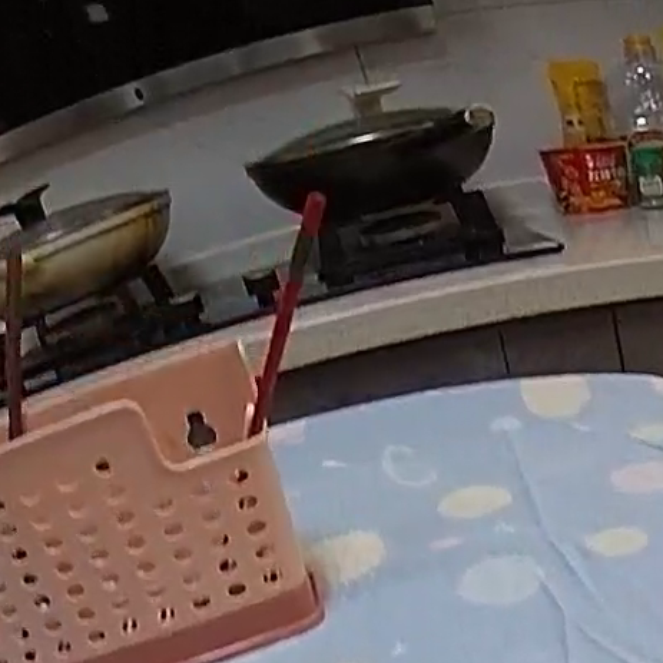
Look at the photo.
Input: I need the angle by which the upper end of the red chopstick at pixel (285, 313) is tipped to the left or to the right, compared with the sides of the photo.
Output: Right by 15°.
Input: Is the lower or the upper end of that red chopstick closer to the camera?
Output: Upper.
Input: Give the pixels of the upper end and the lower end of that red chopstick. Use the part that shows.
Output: (318, 191) and (253, 436)
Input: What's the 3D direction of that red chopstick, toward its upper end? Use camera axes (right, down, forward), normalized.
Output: x=0.26, y=-0.95, z=-0.17
